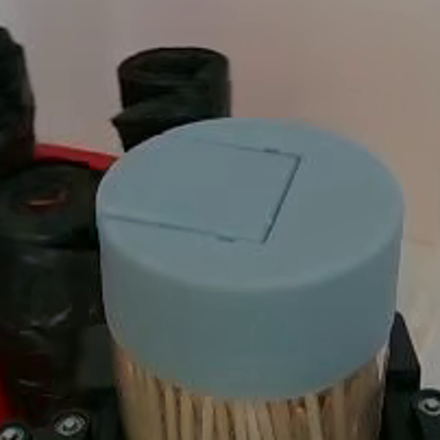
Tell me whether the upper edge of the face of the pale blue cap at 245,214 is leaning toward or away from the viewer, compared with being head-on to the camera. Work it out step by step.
Normal (right, down, forward): [-0.02, -0.79, -0.62]
Result: Away.
